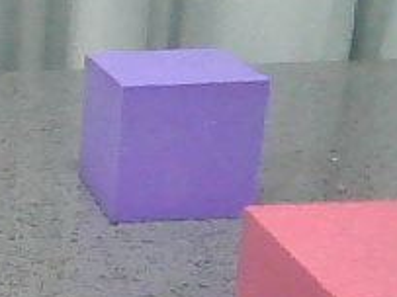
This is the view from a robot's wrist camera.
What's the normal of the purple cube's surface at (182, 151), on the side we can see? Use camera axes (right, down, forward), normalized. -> x=0.34, y=0.33, z=-0.88
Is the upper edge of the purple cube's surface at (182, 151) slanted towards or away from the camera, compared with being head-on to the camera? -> Towards.
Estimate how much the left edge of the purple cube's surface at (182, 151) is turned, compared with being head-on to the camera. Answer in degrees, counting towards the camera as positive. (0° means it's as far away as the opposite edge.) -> 20
